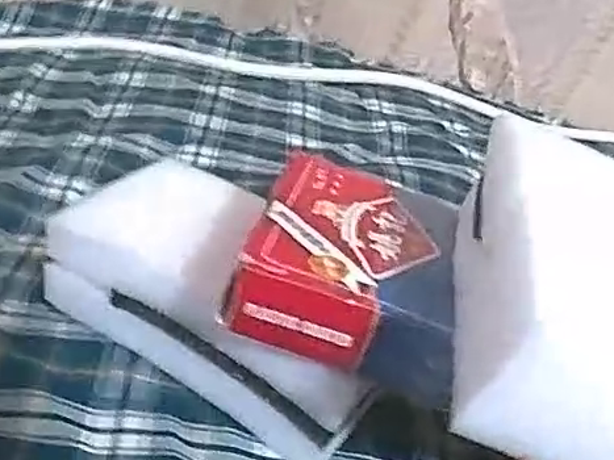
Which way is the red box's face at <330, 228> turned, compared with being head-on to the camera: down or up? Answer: Up
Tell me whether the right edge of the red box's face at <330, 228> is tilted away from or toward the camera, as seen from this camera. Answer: Away from the camera
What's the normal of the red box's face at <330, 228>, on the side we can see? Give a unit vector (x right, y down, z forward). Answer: (0.23, -0.84, -0.50)
